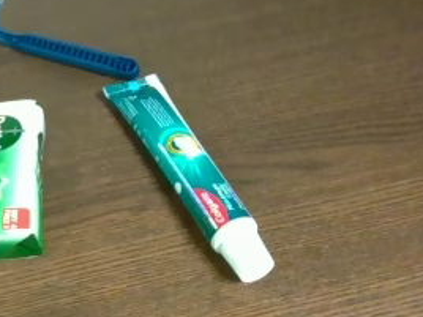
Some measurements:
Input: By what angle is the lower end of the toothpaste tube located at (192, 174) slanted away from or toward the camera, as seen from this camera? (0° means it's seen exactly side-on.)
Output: 38° toward
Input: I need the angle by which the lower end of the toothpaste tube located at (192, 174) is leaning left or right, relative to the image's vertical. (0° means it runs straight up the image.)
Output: 35° right
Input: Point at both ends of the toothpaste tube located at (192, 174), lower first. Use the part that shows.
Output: (262, 276) and (123, 74)
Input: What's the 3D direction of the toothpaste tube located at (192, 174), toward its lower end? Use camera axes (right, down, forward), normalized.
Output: x=0.48, y=0.65, z=-0.59
